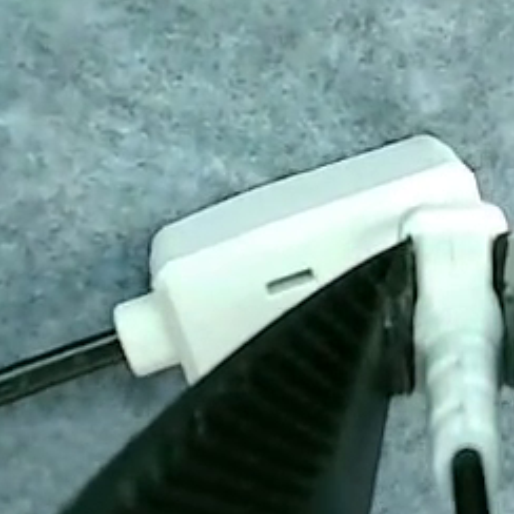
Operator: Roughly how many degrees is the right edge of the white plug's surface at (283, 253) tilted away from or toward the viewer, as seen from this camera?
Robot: Away by 2°.
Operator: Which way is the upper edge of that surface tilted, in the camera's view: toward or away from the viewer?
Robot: Toward.
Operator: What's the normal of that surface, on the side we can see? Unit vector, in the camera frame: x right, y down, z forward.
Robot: [0.00, 0.31, -0.95]
